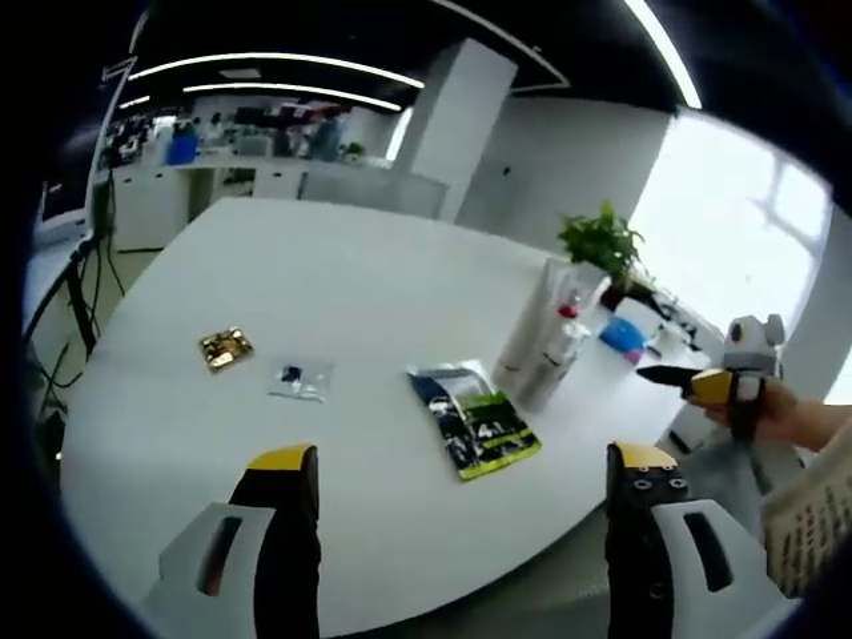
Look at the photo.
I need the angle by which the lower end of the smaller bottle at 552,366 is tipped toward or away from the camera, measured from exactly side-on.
away by 22°
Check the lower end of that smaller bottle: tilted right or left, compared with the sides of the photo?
left
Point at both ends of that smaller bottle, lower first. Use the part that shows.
523,408 and 579,323
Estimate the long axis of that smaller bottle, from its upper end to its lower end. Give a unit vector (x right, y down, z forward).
[-0.34, 0.84, 0.43]
